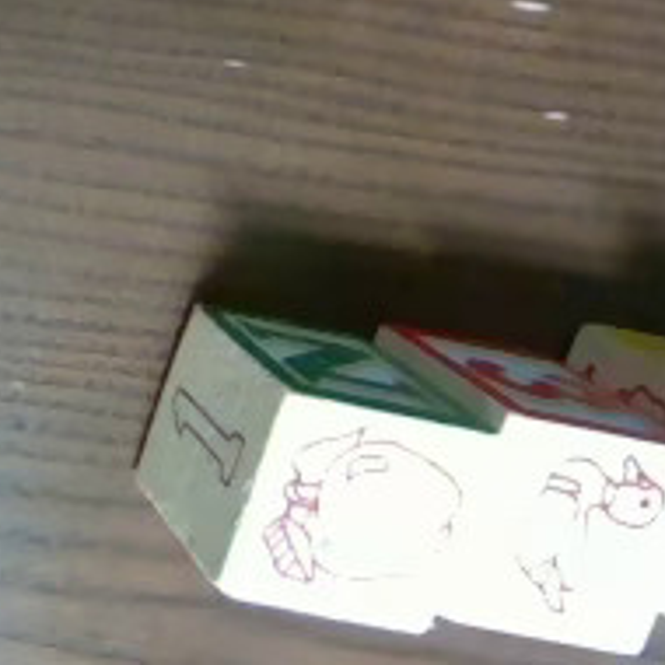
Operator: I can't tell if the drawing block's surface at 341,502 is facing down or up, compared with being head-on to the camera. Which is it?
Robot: Down.
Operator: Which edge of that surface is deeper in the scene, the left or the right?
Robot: Right.
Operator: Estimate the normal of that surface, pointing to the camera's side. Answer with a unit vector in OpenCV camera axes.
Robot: (0.48, 0.38, -0.79)
